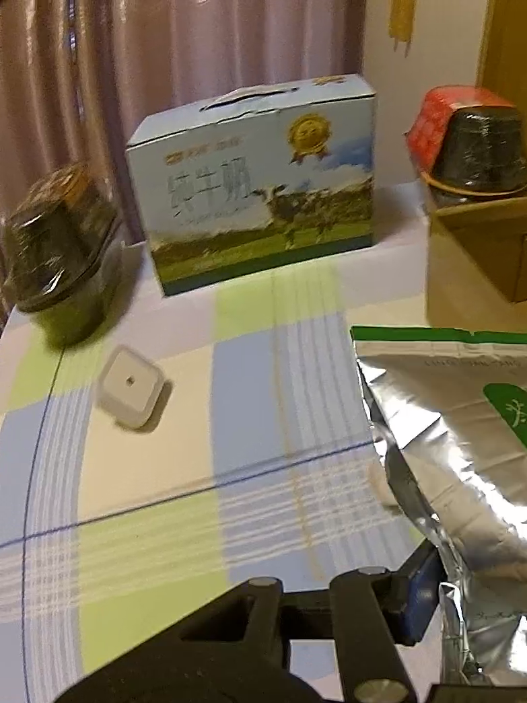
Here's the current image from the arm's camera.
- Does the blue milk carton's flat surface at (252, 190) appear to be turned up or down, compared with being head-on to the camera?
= Down.
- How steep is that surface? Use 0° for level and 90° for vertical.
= 89 degrees.
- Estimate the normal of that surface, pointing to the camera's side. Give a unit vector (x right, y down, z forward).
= (0.11, 0.64, -0.76)
